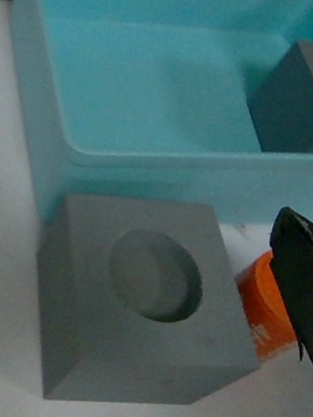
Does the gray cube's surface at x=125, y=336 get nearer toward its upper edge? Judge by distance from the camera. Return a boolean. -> False
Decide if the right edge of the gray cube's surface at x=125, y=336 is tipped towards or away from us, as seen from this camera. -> Away from us.
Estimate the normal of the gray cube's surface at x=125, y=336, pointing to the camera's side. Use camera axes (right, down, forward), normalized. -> (0.38, -0.49, -0.78)
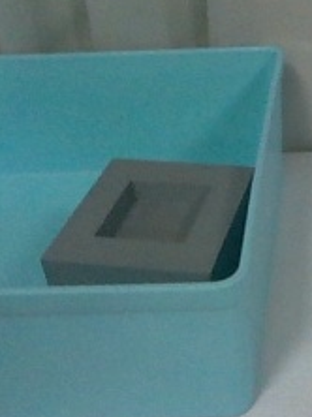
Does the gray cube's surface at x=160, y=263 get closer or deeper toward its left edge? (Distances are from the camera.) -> Deeper.
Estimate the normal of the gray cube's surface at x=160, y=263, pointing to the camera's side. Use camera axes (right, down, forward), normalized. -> (-0.15, -0.78, -0.61)
